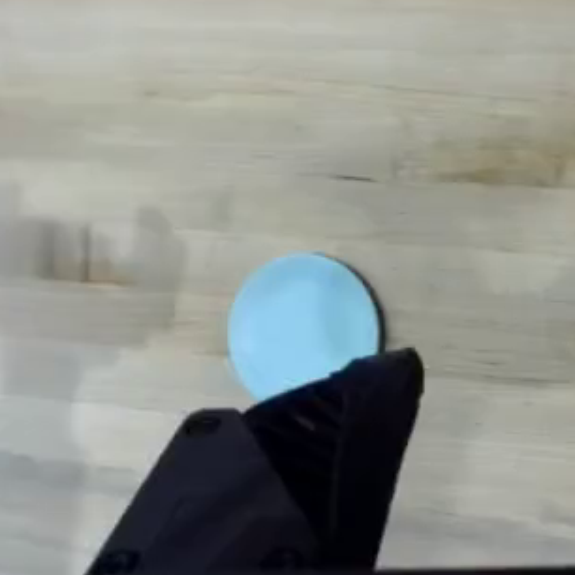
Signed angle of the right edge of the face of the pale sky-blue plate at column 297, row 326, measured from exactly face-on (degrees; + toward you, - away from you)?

31

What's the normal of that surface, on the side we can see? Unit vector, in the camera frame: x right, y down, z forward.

[-0.53, -0.04, -0.85]

